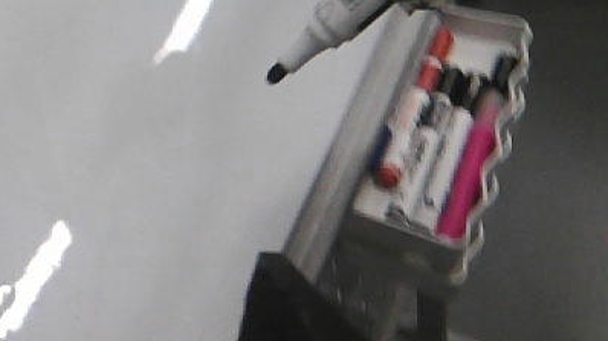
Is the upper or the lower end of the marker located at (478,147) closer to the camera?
lower
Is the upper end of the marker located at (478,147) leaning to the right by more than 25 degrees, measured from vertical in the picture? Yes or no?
no
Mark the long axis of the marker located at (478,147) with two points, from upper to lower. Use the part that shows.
(506,55) and (450,239)
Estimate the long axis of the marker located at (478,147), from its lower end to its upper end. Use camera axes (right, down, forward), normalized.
x=0.34, y=-0.74, z=0.58
